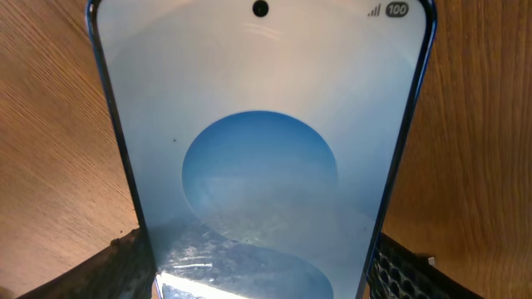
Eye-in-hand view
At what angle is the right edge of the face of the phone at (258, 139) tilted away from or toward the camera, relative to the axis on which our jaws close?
toward by 2°
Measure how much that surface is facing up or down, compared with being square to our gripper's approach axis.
0°
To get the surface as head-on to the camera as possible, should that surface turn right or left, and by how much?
turn it right by 4°
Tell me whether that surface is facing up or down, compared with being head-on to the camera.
down
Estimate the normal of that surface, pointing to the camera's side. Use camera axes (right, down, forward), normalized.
(-0.04, 0.44, -0.90)
